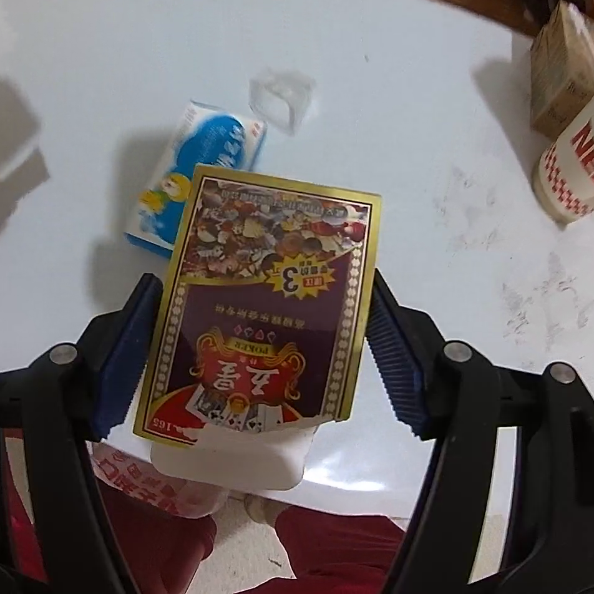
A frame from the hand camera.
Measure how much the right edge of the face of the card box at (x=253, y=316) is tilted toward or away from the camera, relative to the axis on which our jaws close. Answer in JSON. {"direction": "toward", "degrees": 4}
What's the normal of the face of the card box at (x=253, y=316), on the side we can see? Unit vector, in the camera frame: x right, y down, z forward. [0.02, -0.16, -0.99]
